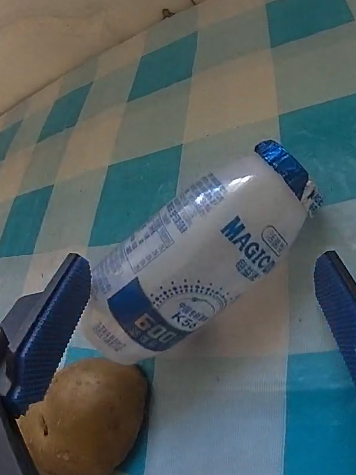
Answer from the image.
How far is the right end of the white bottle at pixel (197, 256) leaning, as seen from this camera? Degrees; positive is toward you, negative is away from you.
8
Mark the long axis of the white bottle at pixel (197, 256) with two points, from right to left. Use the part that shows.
(299, 163) and (92, 344)
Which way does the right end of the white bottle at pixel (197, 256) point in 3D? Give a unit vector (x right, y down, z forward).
(0.74, -0.66, -0.13)
